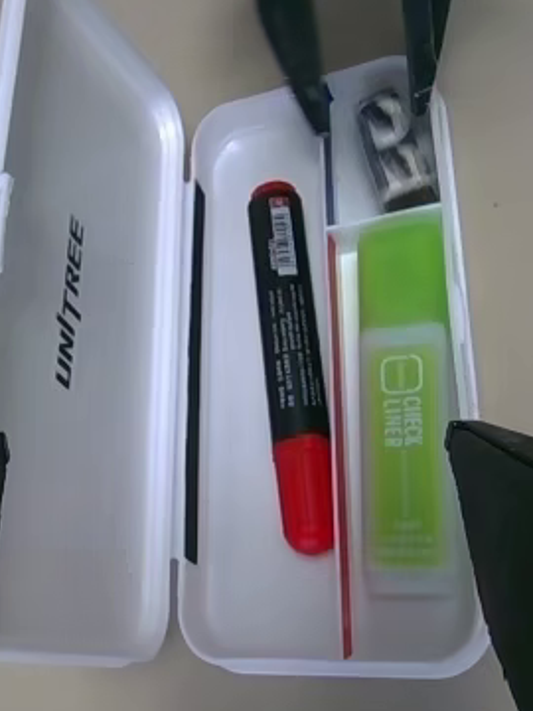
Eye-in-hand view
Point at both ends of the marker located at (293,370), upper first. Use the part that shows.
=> (274,181) and (310,554)
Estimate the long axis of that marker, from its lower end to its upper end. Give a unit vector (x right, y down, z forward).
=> (-0.08, -0.91, 0.42)
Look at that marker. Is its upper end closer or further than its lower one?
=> further
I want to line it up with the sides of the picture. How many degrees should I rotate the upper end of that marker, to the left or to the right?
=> turn it right by 6°
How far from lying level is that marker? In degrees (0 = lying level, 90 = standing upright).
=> 1°
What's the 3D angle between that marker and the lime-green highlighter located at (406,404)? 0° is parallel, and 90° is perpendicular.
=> 7°
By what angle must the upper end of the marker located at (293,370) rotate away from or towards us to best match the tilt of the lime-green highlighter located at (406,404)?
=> turn it towards us by 3°
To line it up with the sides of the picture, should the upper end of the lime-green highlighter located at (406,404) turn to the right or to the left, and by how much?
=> turn it right by 1°
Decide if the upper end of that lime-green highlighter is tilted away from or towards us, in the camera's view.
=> away
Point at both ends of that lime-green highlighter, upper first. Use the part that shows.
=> (403,211) and (408,595)
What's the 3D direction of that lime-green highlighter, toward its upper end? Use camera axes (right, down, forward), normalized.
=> (0.03, -0.93, 0.36)
